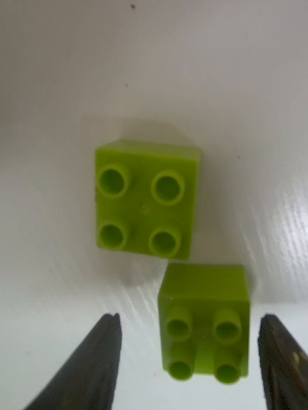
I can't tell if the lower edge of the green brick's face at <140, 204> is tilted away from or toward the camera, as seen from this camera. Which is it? away
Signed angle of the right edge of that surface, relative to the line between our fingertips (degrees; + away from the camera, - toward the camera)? -4
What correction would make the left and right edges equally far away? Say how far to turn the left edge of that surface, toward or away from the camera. turn it toward the camera by 15°
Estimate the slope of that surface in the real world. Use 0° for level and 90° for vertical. 3°
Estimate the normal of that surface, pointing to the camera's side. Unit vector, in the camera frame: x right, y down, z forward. [-0.20, 0.33, -0.92]
